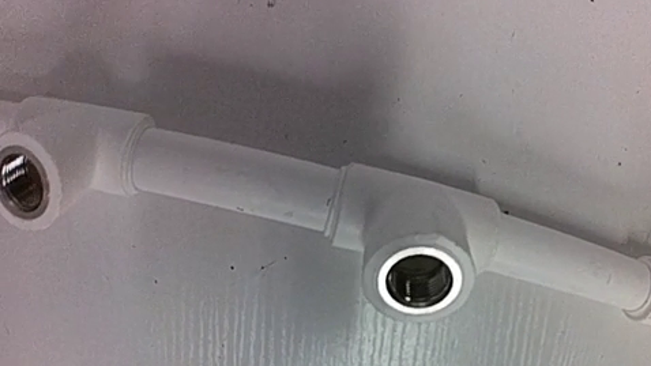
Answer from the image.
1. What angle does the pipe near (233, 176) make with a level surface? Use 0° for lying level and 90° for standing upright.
1°
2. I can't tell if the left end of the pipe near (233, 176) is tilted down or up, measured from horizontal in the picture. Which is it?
Up
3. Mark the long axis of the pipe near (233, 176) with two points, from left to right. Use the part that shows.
(134, 154) and (332, 200)
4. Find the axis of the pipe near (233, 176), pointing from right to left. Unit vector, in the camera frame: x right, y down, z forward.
x=-0.97, y=-0.26, z=0.03
